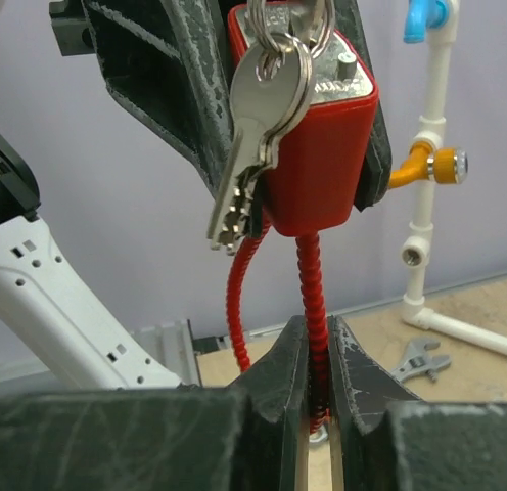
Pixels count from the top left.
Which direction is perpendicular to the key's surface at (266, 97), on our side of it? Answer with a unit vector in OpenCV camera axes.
[-0.74, 0.03, -0.67]
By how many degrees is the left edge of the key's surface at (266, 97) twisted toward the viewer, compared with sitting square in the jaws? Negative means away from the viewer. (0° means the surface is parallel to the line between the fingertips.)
-39
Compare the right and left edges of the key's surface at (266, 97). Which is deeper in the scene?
Left.
